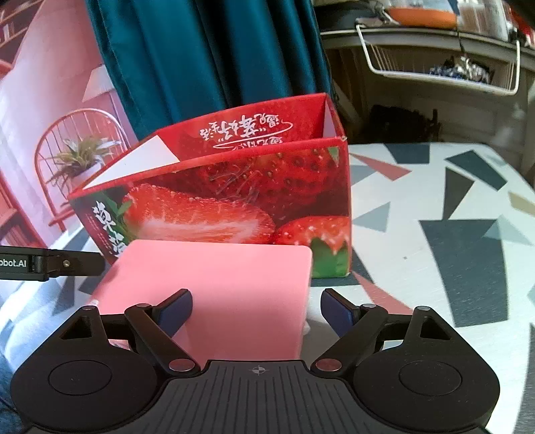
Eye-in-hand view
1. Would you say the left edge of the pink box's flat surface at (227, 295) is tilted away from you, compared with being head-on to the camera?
Yes
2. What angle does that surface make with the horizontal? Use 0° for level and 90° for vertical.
6 deg
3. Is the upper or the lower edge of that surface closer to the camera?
Lower
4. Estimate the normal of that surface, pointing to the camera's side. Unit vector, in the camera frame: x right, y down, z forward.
[-0.18, -0.76, -0.63]
